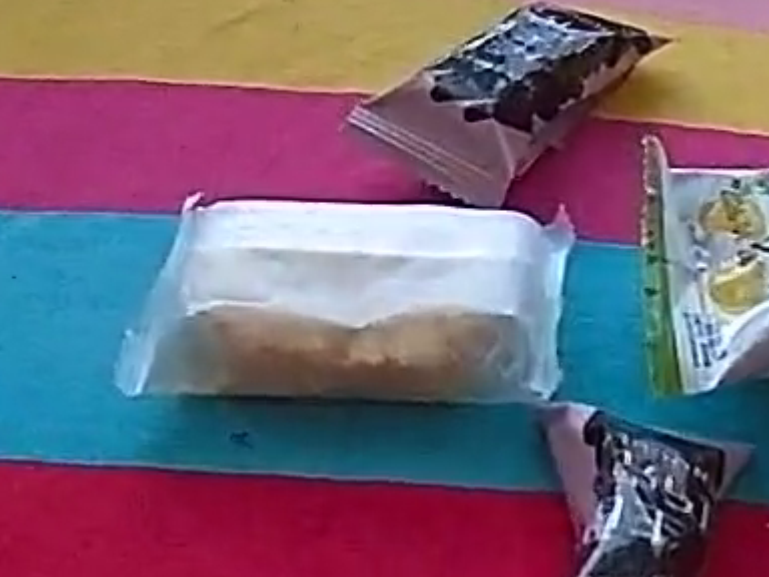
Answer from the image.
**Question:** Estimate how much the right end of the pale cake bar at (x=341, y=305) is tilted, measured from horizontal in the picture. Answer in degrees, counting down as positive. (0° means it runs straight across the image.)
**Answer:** 2

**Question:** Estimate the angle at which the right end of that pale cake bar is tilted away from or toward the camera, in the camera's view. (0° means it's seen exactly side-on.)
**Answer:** Toward by 7°

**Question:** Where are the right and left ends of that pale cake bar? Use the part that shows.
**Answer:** (x=567, y=314) and (x=116, y=297)

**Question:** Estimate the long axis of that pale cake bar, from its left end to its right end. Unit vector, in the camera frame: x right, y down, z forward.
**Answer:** x=1.00, y=0.04, z=-0.09

